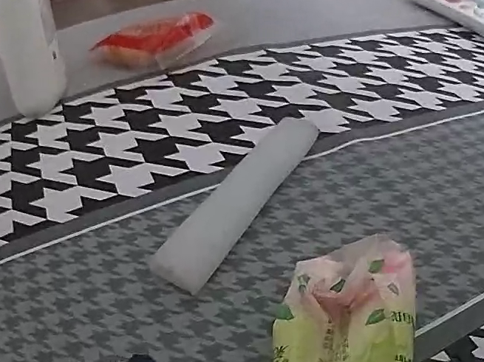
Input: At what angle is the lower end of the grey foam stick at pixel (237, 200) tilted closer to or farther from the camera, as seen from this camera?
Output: Closer to the camera by 40 degrees
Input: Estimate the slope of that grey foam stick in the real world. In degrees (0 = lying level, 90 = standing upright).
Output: 1 degree
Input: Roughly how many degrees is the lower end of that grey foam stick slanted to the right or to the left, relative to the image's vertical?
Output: To the left by 39 degrees
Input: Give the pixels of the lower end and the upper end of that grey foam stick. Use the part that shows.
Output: (170, 284) and (306, 118)
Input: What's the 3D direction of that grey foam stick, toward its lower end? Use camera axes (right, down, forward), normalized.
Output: [-0.49, 0.59, -0.64]
